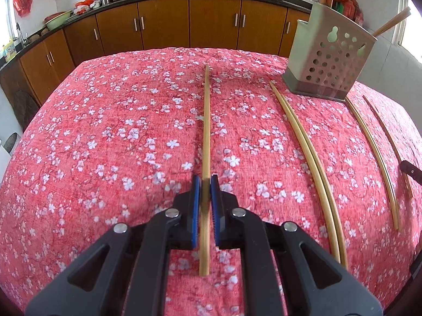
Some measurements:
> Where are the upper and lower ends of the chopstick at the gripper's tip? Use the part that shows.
column 207, row 64 and column 203, row 276
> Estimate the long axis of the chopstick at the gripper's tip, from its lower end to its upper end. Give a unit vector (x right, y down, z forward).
x=0.00, y=-0.83, z=0.55
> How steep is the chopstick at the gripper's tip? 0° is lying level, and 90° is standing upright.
1 degree.
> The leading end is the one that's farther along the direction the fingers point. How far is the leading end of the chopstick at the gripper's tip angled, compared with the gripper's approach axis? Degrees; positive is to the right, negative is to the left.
2
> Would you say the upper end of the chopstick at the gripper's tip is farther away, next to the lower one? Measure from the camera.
Yes.
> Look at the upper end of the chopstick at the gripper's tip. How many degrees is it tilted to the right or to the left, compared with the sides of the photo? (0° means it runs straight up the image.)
1 degree to the right.
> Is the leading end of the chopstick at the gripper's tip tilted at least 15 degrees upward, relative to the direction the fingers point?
Yes.
